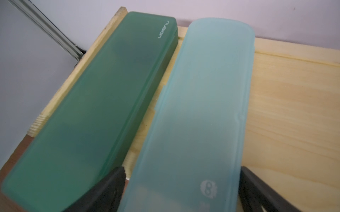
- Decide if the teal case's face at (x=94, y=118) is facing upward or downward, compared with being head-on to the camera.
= upward
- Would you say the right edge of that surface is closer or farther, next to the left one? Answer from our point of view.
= closer
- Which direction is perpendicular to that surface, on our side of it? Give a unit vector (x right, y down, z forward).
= [-0.15, -0.43, -0.89]
